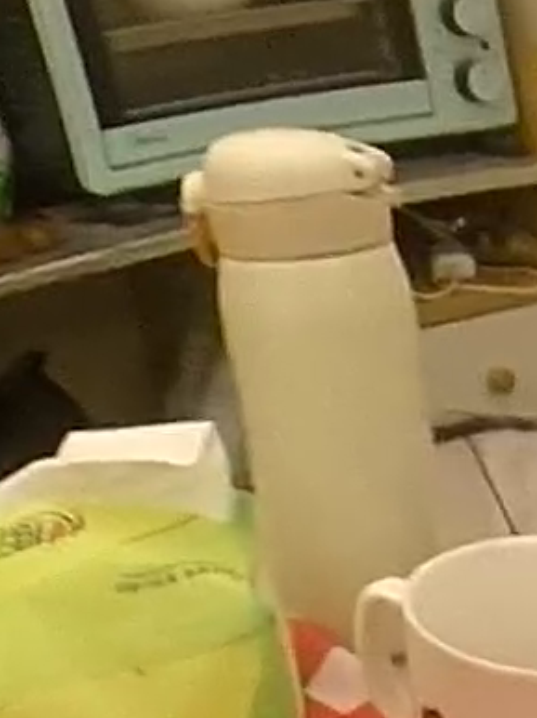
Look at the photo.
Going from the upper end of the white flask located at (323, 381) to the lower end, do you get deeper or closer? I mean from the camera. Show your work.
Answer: Ends: lower (357, 639); upper (274, 127)
Axis, upper to lower (right, down, forward): (0.14, 0.97, 0.18)
Result: Deeper
